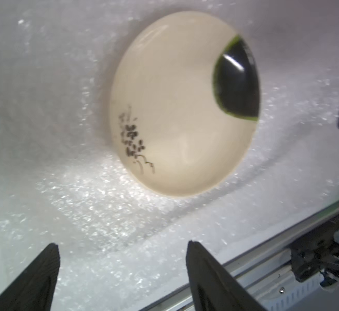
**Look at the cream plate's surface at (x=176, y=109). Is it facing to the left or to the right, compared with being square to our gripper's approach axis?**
Right

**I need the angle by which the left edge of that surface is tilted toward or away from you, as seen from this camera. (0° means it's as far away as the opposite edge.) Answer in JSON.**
{"direction": "toward", "degrees": 29}

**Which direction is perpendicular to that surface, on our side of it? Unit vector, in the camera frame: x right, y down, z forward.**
[0.45, 0.22, -0.86]

